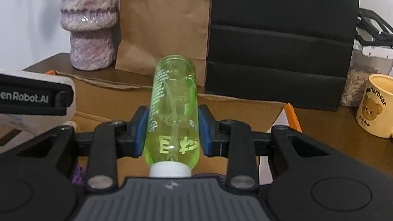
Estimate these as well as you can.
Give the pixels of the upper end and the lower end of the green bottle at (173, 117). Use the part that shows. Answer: (179, 55) and (167, 178)
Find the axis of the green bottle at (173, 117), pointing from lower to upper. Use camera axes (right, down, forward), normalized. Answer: x=0.00, y=-0.75, z=0.66
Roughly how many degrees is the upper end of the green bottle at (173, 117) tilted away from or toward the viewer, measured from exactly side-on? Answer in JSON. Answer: {"direction": "away", "degrees": 43}
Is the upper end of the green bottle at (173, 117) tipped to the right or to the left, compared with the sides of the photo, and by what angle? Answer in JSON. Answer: {"direction": "right", "degrees": 5}
